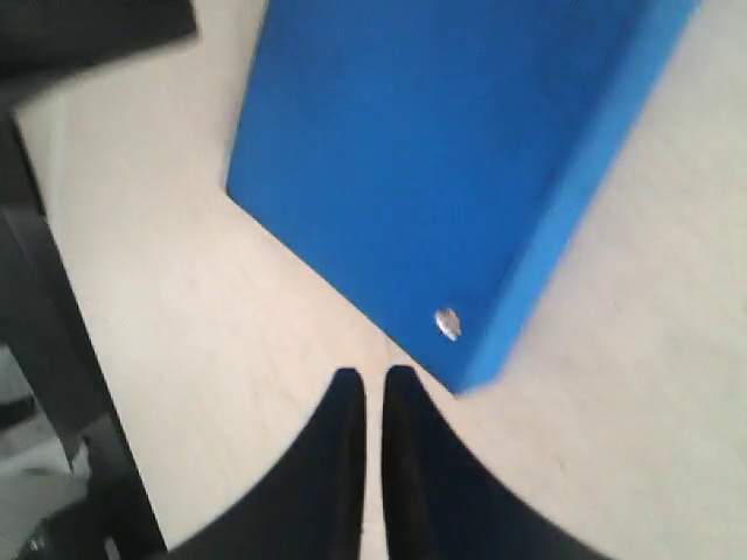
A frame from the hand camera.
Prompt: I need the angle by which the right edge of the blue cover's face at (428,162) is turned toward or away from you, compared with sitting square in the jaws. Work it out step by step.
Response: Normal (right, down, forward): (-0.71, 0.05, -0.70)
Line between the fingertips: (1.00, 0.02, 0.02)
Result: 47° toward

